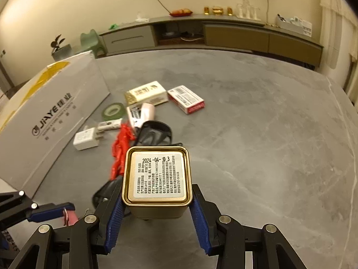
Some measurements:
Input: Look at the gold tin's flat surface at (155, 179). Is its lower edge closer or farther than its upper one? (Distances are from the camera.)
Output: Closer.
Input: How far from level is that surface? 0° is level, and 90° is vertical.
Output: 10 degrees.
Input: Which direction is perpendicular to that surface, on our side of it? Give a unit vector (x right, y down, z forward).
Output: [0.07, -0.62, -0.78]
